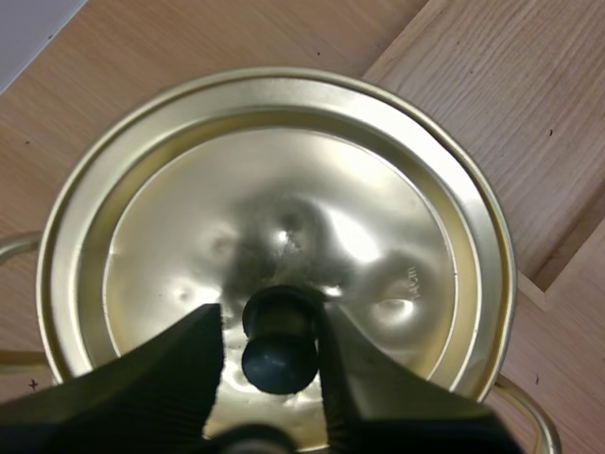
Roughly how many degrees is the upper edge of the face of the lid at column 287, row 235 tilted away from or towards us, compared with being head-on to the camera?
towards by 10 degrees
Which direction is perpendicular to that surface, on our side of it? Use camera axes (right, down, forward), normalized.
[0.03, 0.16, -0.99]
